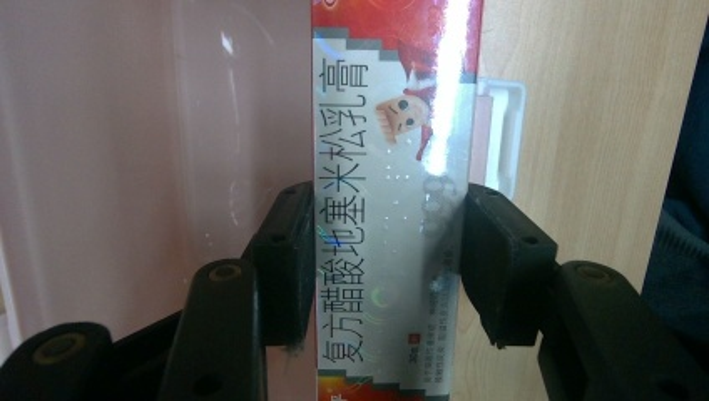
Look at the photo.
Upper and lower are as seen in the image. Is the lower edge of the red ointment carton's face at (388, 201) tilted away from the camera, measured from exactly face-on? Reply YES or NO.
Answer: YES
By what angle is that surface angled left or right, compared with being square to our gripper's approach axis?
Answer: Right by 1°
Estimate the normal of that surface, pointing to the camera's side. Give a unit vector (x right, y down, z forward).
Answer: x=0.02, y=0.18, z=-0.98
